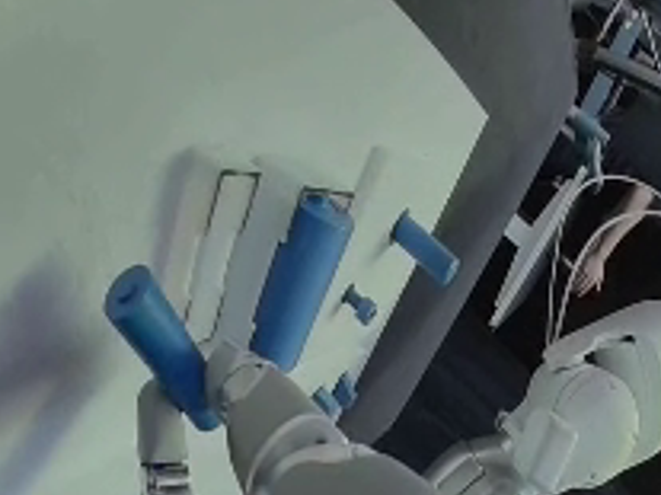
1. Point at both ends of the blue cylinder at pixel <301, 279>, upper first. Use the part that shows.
<336, 196> and <266, 361>
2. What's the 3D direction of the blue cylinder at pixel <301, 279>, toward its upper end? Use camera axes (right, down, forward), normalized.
(0.46, -0.84, -0.30)
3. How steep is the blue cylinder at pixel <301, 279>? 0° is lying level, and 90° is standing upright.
4°.
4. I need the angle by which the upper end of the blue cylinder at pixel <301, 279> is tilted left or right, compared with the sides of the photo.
Right by 23°.
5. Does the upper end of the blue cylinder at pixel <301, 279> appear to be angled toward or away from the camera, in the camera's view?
Toward.
